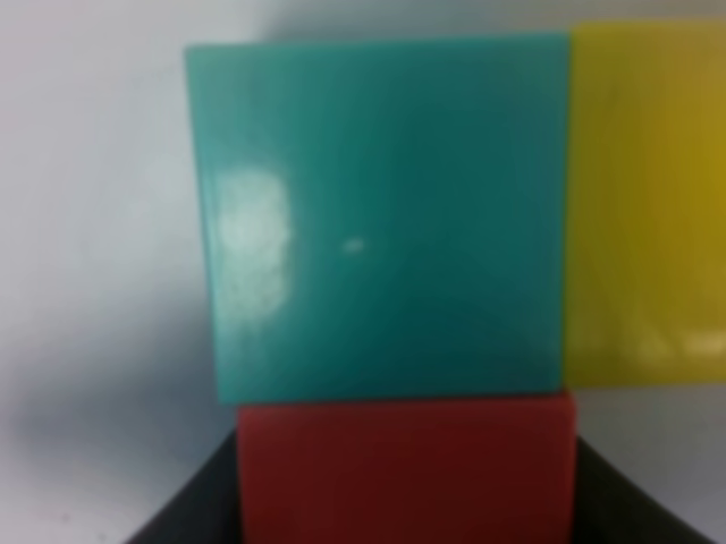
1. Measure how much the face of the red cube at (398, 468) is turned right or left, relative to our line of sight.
3 degrees right.
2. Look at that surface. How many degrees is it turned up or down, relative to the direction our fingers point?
11 degrees up.
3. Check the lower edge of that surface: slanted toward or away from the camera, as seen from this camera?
Away.
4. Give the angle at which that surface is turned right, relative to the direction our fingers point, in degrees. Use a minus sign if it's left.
-1
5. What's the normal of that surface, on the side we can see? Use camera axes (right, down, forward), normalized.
(0.00, 0.19, -0.98)
